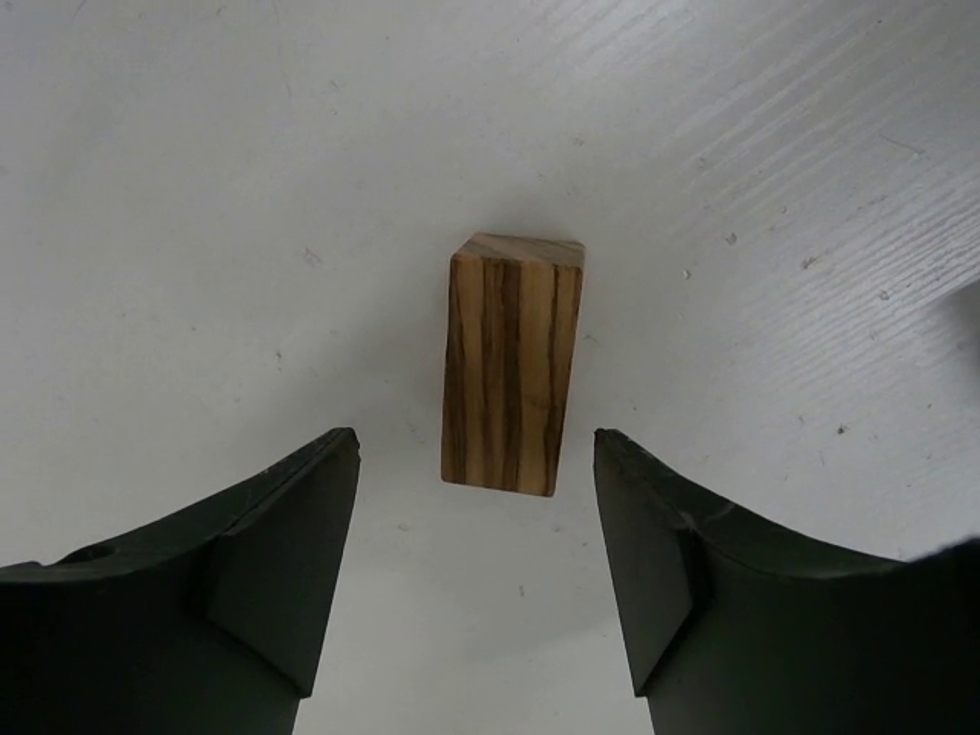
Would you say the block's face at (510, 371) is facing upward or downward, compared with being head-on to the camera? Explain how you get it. Normal (right, down, forward): [-0.15, 0.37, -0.92]
Result: Down
